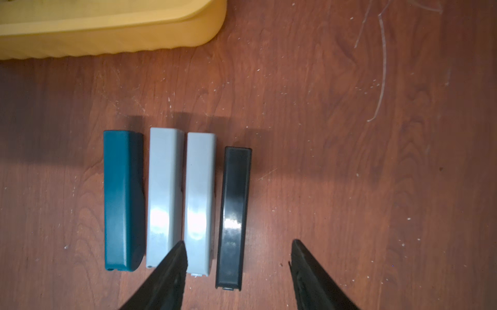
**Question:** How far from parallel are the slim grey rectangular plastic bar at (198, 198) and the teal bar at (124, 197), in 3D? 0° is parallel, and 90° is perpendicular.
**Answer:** 4°

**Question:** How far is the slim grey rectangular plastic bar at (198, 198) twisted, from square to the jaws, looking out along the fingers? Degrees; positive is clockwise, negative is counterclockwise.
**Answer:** 2

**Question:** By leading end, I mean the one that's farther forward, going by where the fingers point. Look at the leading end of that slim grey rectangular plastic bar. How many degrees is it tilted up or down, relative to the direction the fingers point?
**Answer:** up by 66°

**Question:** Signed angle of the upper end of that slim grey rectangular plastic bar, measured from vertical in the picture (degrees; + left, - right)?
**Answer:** -2

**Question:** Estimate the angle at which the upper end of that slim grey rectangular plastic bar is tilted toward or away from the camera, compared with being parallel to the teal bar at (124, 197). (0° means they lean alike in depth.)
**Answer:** toward by 3°

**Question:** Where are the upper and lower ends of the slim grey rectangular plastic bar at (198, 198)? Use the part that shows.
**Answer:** (200, 132) and (196, 277)

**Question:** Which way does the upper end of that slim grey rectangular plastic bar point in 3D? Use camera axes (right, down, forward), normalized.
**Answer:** x=0.04, y=-1.00, z=-0.05

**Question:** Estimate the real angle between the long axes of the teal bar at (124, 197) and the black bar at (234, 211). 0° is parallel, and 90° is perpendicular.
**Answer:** 6°

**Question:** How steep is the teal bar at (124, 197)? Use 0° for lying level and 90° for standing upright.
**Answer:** 0°

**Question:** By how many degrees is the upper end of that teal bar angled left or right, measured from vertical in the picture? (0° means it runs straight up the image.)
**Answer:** left by 1°

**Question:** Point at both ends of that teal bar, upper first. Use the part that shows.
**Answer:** (122, 130) and (126, 273)

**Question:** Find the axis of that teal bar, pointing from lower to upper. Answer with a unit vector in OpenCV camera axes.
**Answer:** x=-0.03, y=-1.00, z=-0.01

